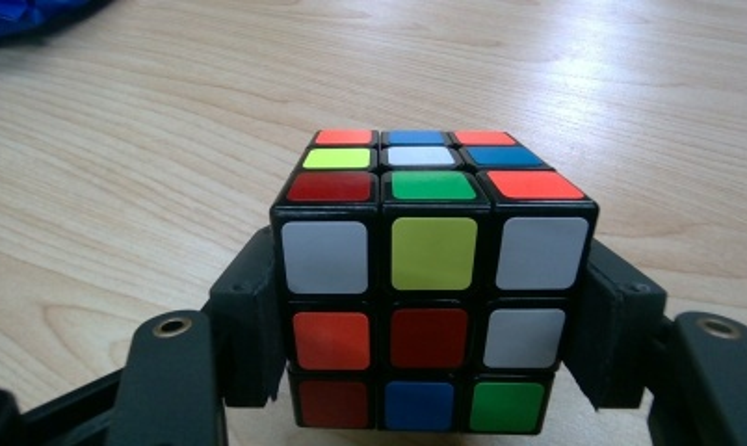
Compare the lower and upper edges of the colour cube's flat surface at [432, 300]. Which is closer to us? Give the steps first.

Normal (right, down, forward): (-0.02, 0.36, -0.93)
Result: Upper

